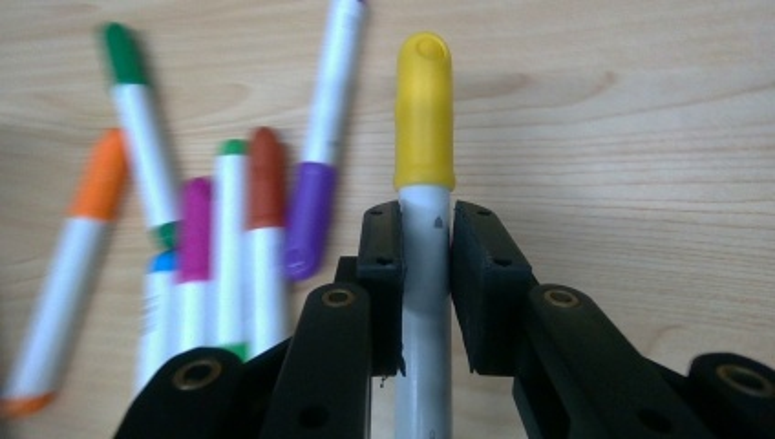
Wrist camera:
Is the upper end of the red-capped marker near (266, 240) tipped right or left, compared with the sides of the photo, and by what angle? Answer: right by 1°
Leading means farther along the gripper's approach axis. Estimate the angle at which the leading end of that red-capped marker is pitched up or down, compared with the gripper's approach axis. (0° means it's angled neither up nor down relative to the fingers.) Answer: up by 59°
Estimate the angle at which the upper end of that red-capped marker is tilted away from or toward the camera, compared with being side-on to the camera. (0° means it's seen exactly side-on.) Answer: away by 11°
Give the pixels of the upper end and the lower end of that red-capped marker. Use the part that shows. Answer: (268, 128) and (265, 356)
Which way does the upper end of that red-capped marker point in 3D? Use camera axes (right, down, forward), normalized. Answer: x=-0.06, y=-0.97, z=0.23
